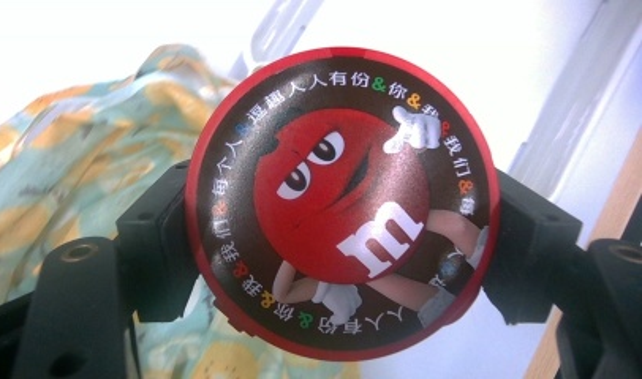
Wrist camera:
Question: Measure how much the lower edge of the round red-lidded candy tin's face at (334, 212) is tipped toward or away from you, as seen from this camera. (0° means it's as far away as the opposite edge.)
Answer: away from me by 8 degrees

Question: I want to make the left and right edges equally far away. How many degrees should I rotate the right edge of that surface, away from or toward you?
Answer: turn it toward me by 3 degrees

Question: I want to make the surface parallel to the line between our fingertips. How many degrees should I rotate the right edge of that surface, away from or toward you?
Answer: turn it away from me by 1 degree

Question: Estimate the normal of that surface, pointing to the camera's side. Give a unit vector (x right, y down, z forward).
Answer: (0.02, 0.07, -1.00)

